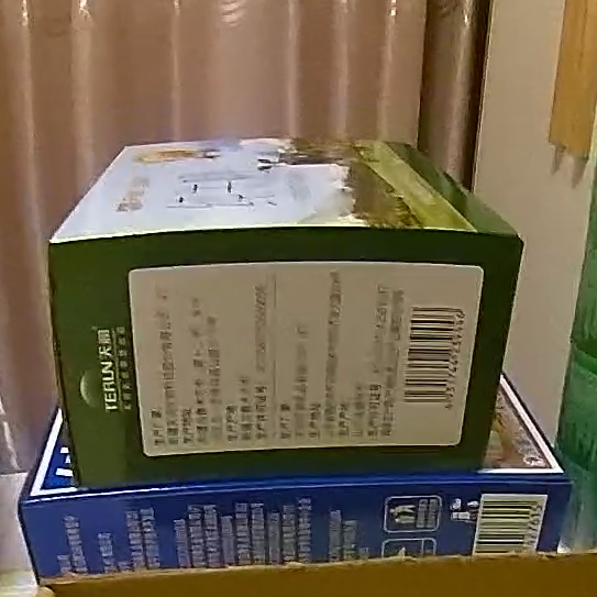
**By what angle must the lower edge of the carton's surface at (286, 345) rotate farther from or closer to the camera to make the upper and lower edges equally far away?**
Turn it 23 degrees closer to the camera.

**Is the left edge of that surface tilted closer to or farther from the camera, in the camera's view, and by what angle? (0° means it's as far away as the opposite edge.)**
4 degrees closer.

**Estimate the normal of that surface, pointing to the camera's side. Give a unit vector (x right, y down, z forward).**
(0.08, 0.33, -0.94)

